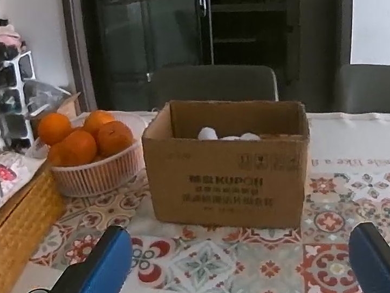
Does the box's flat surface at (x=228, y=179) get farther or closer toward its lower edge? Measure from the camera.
Farther
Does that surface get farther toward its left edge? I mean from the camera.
Yes
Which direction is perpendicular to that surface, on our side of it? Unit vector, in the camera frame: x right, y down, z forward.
[-0.24, 0.47, -0.85]
